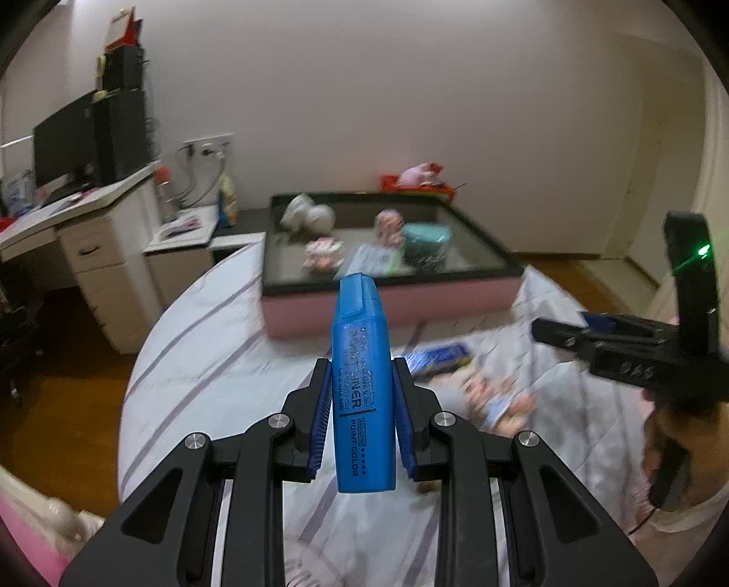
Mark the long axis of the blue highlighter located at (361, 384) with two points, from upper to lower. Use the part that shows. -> (357, 273) and (366, 493)
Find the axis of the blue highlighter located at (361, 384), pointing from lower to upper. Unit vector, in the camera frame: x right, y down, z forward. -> (-0.05, -0.82, 0.57)
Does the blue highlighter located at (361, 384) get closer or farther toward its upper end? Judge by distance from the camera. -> farther
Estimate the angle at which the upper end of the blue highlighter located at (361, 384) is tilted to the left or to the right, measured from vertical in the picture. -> 2 deg to the left
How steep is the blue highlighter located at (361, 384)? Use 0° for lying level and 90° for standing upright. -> 18 deg
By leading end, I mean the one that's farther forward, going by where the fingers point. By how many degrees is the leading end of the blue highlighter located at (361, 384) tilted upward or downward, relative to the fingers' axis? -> 40 deg upward
